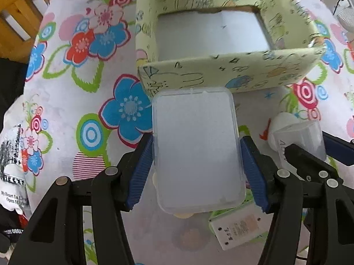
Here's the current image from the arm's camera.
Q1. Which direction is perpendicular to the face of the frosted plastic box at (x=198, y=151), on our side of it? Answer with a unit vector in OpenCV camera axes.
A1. (-0.07, -0.14, -0.99)

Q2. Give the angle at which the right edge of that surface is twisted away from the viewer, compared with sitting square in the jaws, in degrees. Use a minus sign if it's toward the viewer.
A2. 1

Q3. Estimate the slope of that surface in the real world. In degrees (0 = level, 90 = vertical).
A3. 3 degrees

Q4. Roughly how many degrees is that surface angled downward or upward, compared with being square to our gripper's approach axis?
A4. up by 36 degrees

